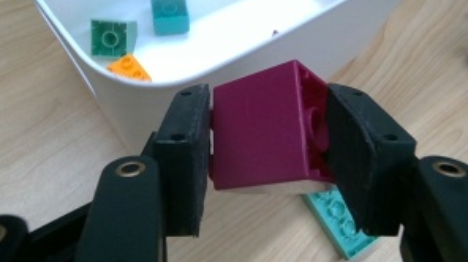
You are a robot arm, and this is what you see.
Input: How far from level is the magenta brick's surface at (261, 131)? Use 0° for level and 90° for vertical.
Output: 40°
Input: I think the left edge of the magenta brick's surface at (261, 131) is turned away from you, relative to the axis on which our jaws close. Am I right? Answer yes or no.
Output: yes
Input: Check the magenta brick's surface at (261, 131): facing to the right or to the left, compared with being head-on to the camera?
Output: to the left
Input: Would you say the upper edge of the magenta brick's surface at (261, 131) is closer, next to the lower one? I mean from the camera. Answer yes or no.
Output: no
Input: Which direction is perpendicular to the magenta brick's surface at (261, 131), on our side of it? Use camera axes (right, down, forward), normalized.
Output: x=-0.53, y=-0.18, z=-0.83
